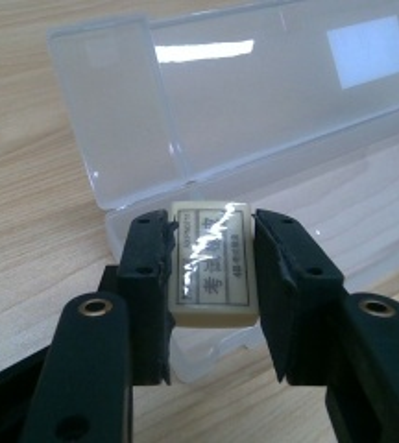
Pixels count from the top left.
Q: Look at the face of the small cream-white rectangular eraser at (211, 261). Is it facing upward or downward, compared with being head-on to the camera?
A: upward
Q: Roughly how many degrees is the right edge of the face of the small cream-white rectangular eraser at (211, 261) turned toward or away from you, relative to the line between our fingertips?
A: 2° toward me
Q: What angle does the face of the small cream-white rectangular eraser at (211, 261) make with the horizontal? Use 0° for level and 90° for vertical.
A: 7°
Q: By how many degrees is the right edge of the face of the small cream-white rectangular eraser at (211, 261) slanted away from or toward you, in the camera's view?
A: 4° away from me
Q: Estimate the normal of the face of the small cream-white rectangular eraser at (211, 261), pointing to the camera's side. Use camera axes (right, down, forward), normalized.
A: [0.03, -0.56, -0.83]
